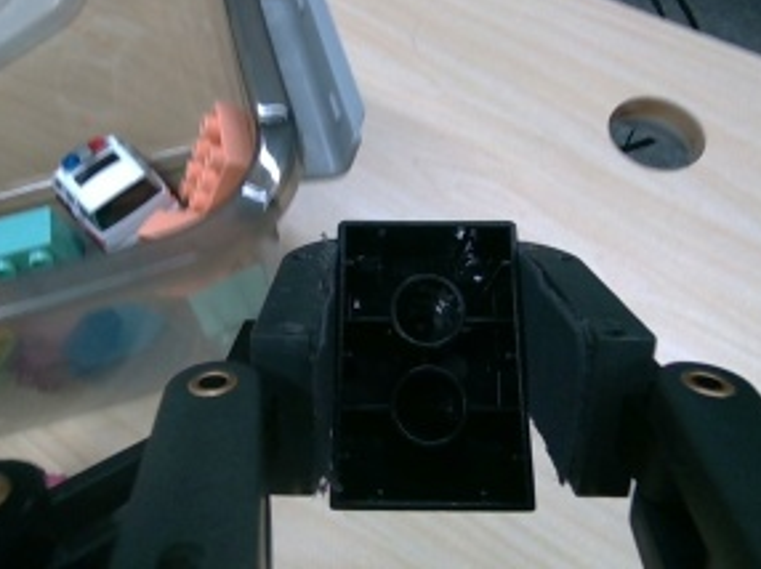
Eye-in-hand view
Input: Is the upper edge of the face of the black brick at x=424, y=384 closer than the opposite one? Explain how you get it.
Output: Normal (right, down, forward): [-0.04, -0.34, -0.94]
Result: No.
